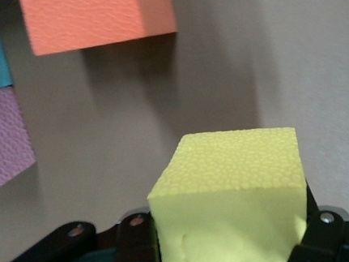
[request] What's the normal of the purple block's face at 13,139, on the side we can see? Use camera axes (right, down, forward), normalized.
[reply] (0.95, -0.18, -0.24)
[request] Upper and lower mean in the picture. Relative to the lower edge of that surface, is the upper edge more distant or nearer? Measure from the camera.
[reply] More distant.
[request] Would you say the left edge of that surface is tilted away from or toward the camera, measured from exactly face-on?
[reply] Toward the camera.
